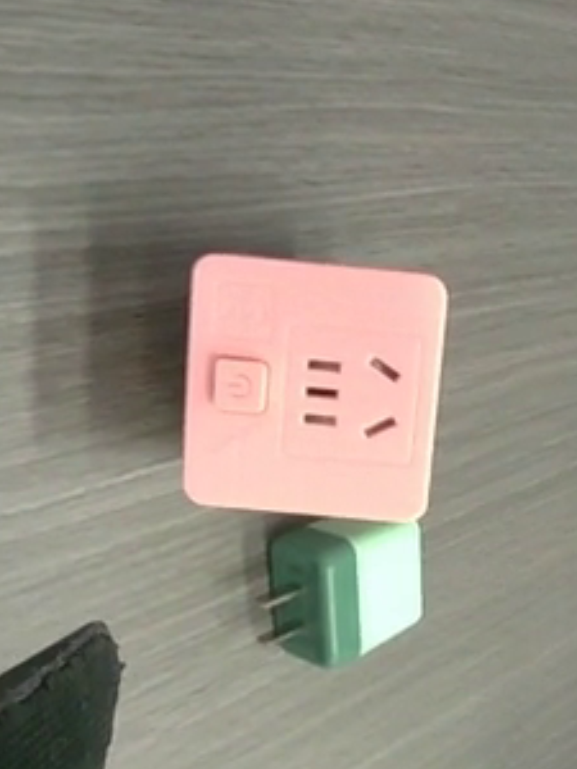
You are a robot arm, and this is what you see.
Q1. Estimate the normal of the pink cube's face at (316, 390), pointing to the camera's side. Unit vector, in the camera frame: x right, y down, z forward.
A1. [-0.11, 0.08, -0.99]

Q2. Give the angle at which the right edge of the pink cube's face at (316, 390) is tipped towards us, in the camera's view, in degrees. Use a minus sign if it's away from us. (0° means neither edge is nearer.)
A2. 5

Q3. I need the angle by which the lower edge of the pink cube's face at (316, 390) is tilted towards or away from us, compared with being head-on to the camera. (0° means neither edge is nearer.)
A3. away from us by 5 degrees

